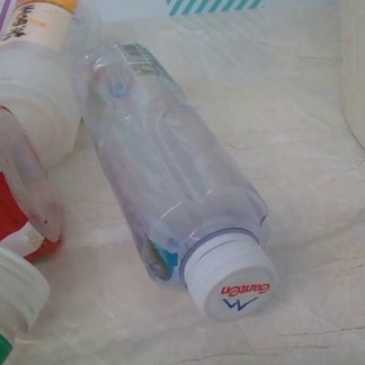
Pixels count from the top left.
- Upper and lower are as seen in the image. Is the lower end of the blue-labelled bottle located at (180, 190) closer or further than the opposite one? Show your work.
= Ends: lower (247, 316); upper (102, 46)
Axis, upper to lower (right, down, forward): x=0.32, y=0.59, z=-0.74
Result: Closer
